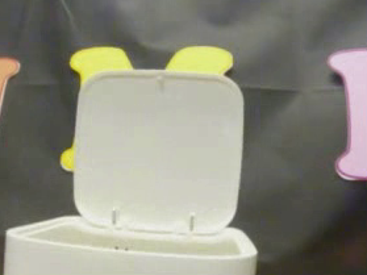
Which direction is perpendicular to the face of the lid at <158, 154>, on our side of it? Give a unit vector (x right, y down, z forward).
[-0.13, -0.05, -0.99]
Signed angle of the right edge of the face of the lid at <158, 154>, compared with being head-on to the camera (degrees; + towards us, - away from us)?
11
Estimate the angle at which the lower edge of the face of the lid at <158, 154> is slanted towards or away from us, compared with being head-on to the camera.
0°
